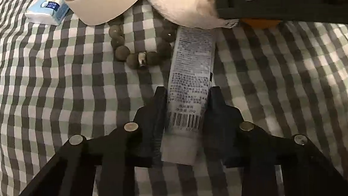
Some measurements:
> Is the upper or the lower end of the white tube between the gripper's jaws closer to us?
the lower end
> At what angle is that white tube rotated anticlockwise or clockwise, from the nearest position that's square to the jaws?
12 degrees clockwise
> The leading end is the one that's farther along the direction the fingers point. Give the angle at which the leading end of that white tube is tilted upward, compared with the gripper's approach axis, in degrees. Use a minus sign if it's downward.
46
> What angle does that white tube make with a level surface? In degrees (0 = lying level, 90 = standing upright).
3 degrees
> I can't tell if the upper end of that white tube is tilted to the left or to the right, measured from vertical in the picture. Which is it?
to the right
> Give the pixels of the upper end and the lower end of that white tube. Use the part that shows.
(198, 28) and (177, 164)
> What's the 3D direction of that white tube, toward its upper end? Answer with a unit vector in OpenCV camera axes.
[0.18, -0.96, 0.21]
